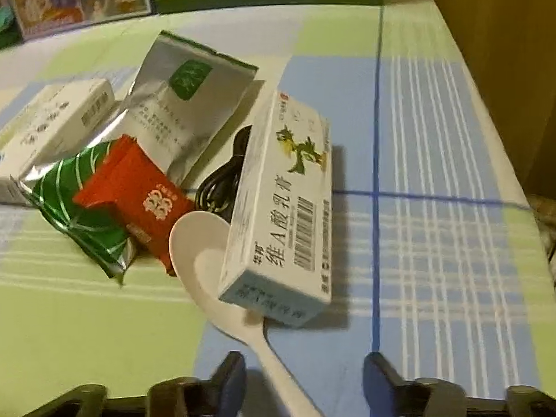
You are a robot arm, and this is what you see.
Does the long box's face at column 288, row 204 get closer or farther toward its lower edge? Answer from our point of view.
Closer.
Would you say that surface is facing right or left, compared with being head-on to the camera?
Right.
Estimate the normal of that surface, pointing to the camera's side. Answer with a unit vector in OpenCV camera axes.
(0.51, -0.56, -0.65)
